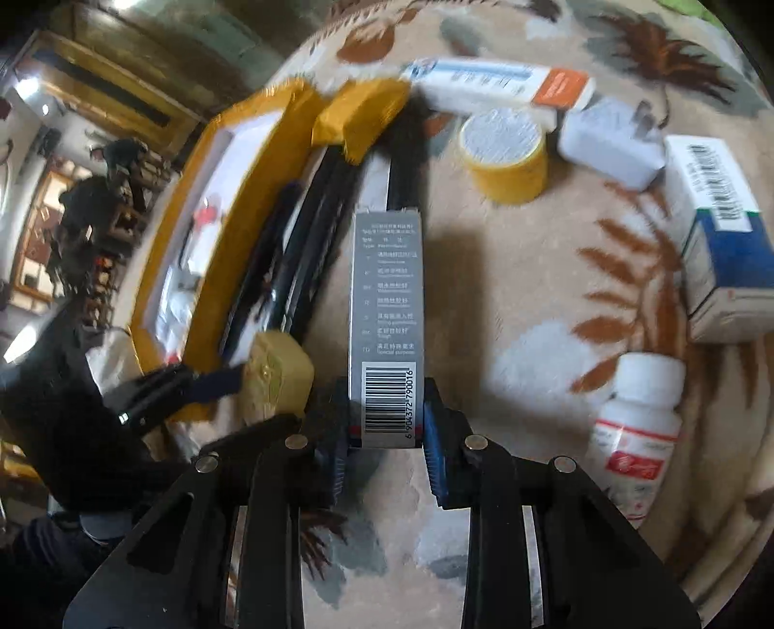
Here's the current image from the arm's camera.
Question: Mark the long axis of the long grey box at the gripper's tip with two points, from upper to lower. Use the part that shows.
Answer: x=389, y=209 and x=385, y=448

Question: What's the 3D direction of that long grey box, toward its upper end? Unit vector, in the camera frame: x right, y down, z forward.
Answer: [0.01, -0.99, 0.15]

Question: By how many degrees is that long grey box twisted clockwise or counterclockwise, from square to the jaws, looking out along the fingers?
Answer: Clockwise by 1°.

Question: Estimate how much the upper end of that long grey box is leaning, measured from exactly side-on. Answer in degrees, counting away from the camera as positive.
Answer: 7

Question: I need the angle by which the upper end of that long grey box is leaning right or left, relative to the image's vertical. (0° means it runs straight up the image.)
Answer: Right by 1°.

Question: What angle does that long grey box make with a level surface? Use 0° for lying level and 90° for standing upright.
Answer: 4°.

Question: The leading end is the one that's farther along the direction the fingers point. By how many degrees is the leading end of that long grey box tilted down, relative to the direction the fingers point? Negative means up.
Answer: -67

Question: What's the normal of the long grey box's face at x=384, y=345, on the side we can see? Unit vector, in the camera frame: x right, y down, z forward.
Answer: [-0.02, -0.15, -0.99]

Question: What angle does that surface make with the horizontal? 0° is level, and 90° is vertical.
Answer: 28°.

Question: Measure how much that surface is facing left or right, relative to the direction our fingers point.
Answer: Left by 2°.

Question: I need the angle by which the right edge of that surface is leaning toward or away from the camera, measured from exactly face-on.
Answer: Toward the camera by 2°.

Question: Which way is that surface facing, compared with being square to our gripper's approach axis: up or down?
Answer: Up.

